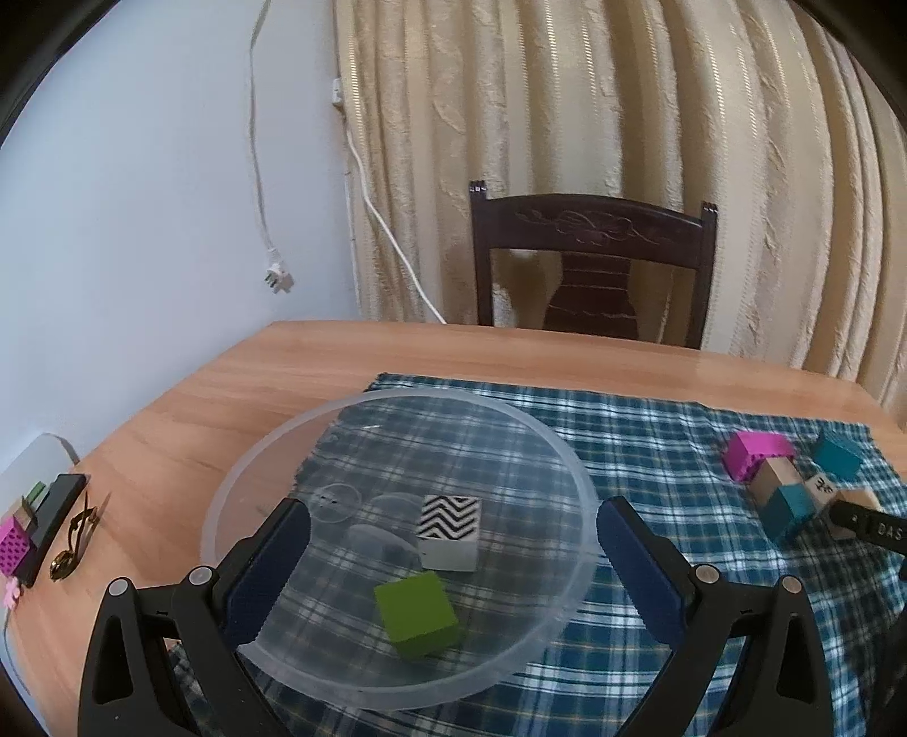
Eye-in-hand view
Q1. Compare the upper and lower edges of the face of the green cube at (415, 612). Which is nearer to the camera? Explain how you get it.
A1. Normal (right, down, forward): x=-0.07, y=-0.88, z=-0.46
Result: lower

